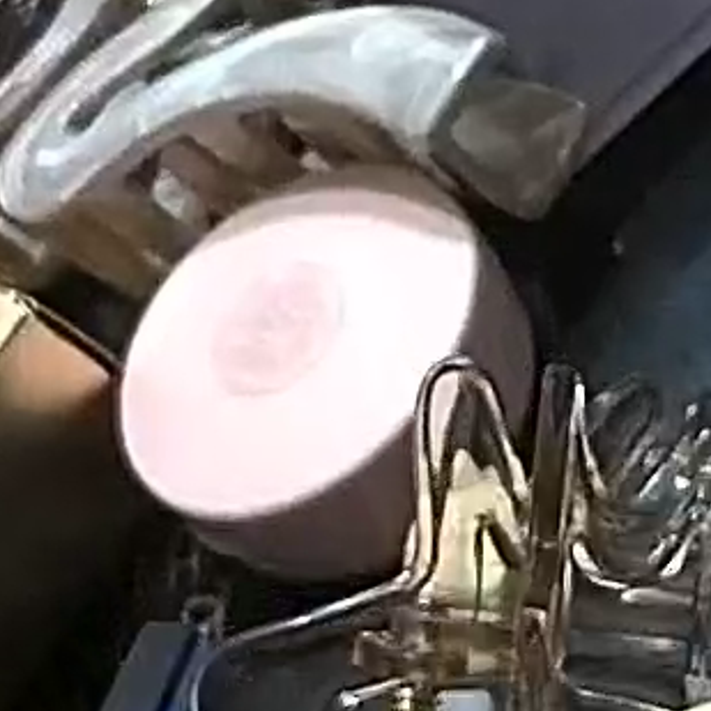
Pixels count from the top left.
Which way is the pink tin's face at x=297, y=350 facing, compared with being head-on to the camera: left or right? Left.
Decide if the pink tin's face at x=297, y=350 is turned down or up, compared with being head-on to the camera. Up.
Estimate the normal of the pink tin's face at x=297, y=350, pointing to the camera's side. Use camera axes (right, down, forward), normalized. (-0.51, -0.49, -0.70)
